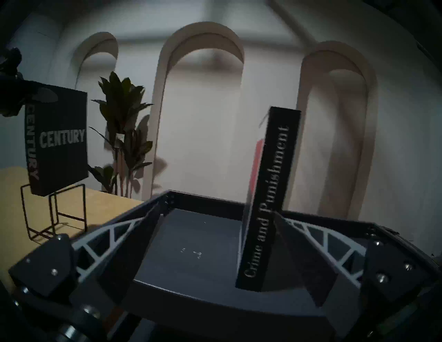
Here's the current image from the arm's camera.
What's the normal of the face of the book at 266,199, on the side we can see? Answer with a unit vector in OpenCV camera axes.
x=-0.20, y=0.11, z=-0.97
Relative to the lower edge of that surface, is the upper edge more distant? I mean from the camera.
no
